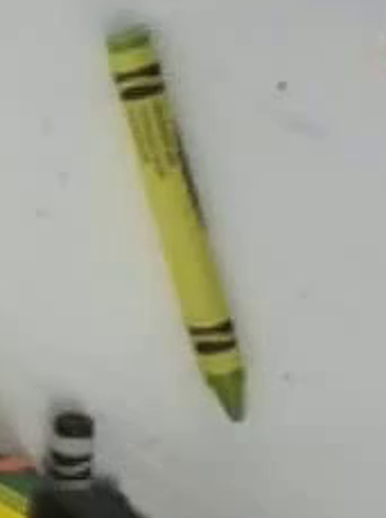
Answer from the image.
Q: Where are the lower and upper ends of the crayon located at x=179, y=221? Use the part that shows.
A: x=236, y=420 and x=123, y=26
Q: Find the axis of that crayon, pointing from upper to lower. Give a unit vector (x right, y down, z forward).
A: (0.23, 0.90, 0.37)
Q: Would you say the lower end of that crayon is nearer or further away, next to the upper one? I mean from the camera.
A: Further away.
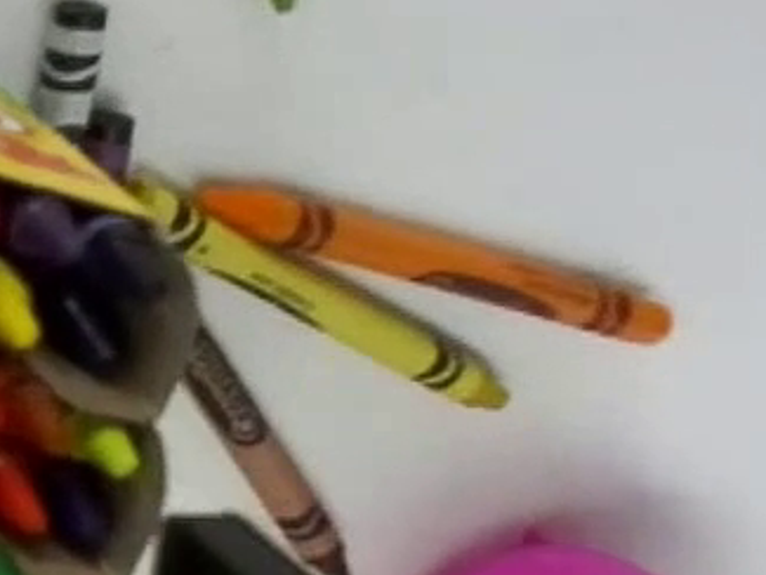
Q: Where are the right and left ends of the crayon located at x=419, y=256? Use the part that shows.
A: x=671, y=325 and x=195, y=194
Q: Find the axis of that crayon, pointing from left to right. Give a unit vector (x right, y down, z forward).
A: (0.78, 0.25, 0.57)
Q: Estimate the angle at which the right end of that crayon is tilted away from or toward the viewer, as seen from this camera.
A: Away by 36 deg.
